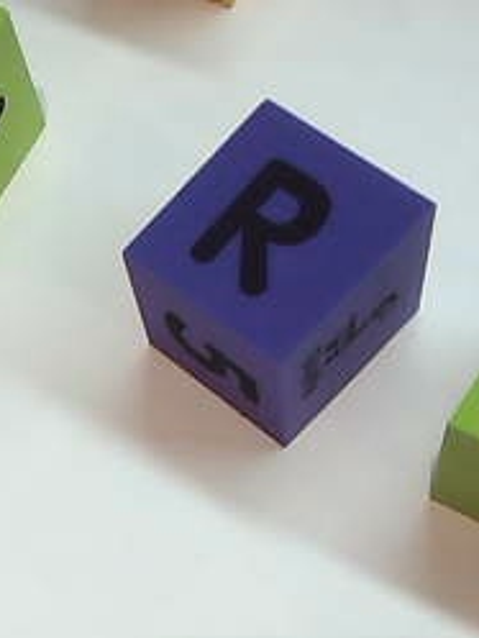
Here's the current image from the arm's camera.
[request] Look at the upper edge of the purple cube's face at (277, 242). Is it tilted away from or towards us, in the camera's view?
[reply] away from us
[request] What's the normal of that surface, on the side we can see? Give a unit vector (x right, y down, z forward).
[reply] [-0.08, -0.44, -0.89]
